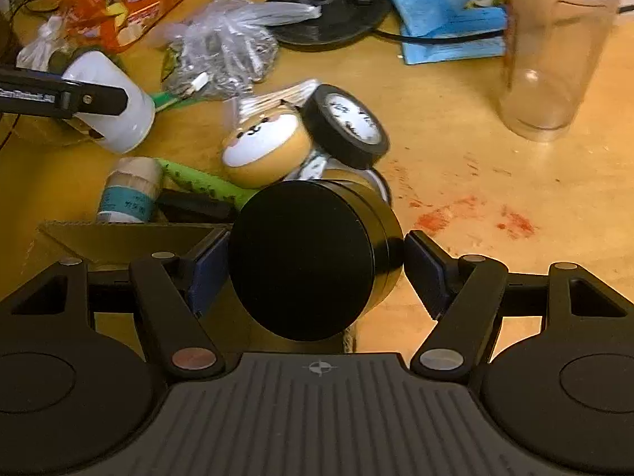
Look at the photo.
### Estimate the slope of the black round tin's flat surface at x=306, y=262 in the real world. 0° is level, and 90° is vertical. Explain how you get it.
Normal (right, down, forward): [-0.31, 0.09, -0.94]
Up: [-0.19, -0.41, -0.89]
Result: 31°

